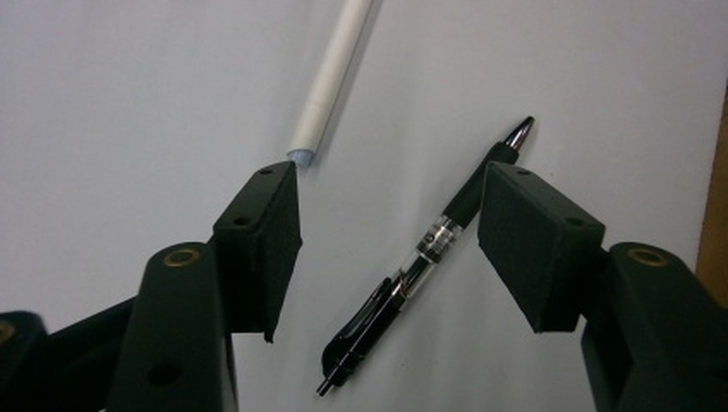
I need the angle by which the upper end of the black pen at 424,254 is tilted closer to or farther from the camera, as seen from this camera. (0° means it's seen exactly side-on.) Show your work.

Ends: upper 531,117; lower 315,391
Axis, lower to upper (right, down, forward): (0.60, -0.79, -0.10)
Result: closer by 7°

